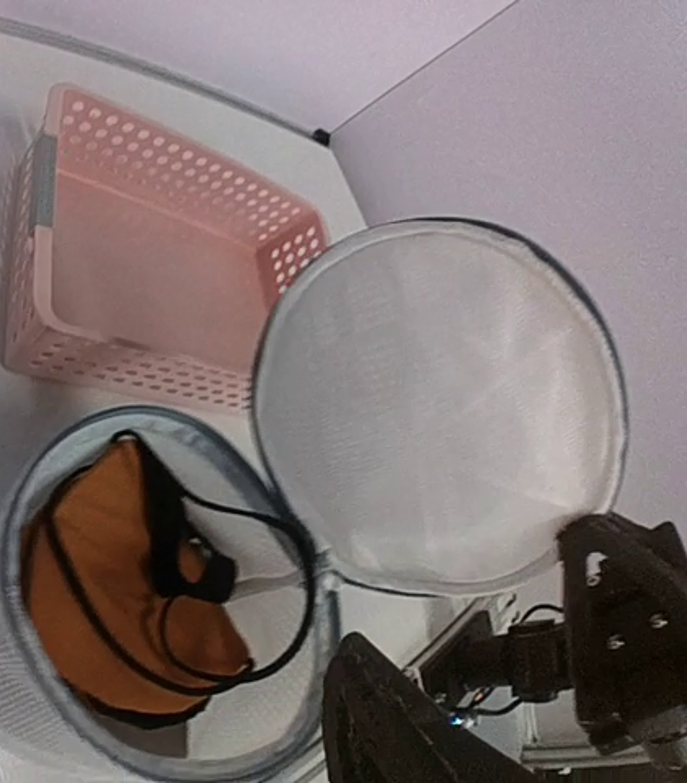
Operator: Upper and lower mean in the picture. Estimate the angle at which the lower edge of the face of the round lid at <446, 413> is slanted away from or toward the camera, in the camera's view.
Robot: Away by 20°.
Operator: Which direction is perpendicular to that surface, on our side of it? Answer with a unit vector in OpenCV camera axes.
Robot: (-0.28, 0.30, -0.91)
